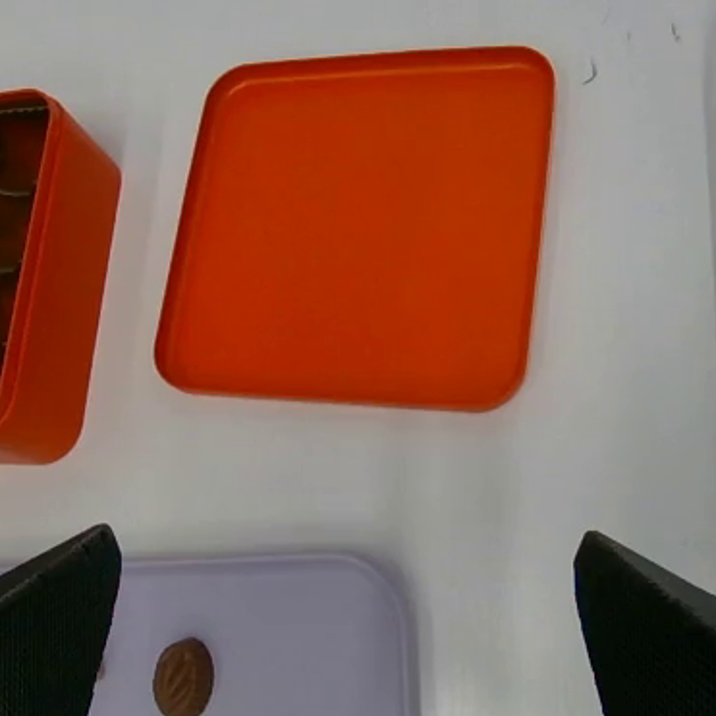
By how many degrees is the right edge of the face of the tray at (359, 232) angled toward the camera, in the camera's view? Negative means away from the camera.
17
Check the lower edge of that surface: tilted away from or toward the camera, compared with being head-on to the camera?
toward
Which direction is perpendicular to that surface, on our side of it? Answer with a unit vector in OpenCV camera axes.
(-0.25, -0.36, -0.90)
